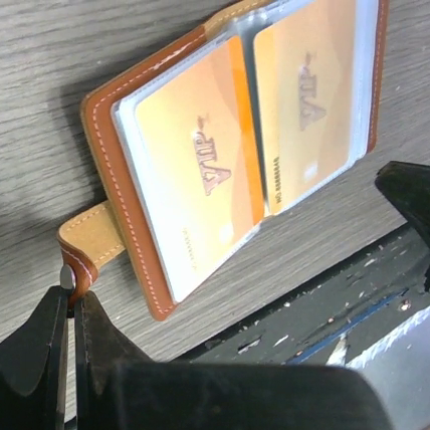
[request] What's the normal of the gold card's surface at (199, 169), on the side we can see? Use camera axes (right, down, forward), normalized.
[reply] x=0.75, y=0.29, z=-0.60
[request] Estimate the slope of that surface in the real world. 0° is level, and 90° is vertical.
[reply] 4 degrees
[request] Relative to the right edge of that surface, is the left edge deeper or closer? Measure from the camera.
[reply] closer
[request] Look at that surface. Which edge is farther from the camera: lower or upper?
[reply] lower
